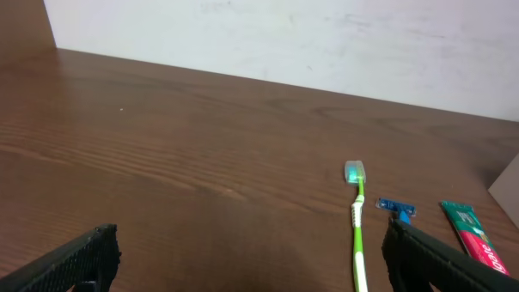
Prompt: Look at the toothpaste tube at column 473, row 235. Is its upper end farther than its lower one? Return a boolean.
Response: true

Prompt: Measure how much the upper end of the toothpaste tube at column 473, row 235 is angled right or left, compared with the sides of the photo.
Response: left by 31°

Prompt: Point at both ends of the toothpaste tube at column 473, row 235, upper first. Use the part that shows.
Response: column 451, row 198 and column 499, row 277

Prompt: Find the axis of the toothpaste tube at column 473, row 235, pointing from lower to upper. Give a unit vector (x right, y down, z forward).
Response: (0.25, -0.43, 0.87)

